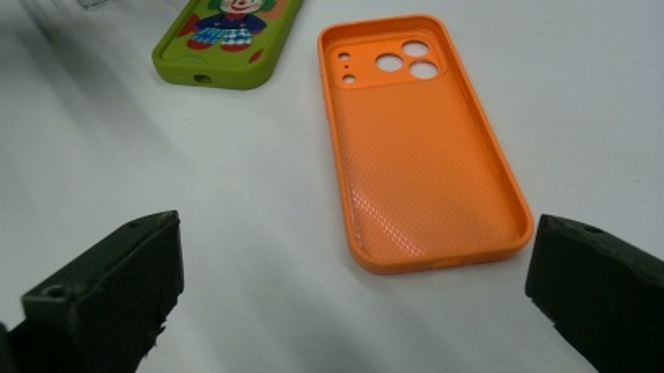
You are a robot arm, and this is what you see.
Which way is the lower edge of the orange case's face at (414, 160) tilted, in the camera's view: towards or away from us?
towards

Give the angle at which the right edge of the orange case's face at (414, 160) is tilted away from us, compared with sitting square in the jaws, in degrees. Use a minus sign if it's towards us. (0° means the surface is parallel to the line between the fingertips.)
-6

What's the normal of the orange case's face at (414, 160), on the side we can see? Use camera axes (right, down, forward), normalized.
[-0.07, -0.54, -0.84]

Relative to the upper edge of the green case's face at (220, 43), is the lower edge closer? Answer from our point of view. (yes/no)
yes

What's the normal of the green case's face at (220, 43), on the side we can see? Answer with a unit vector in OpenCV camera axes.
[-0.06, -0.56, -0.83]

